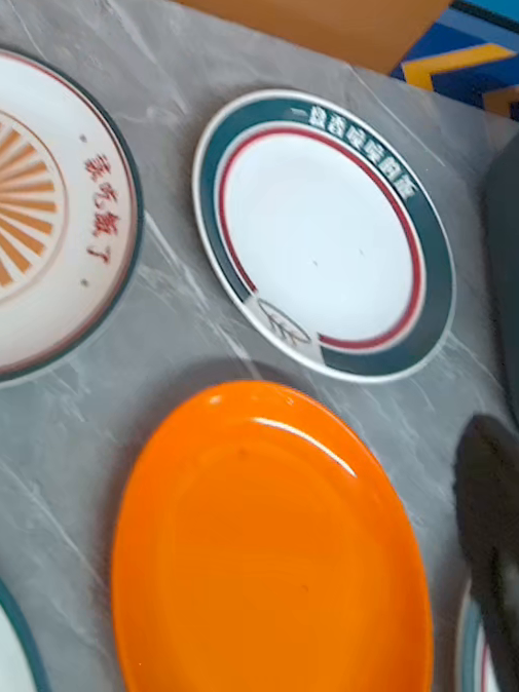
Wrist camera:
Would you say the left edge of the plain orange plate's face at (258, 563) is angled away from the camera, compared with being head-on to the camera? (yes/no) no
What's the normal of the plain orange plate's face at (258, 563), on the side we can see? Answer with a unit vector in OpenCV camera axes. (0.47, -0.30, -0.83)
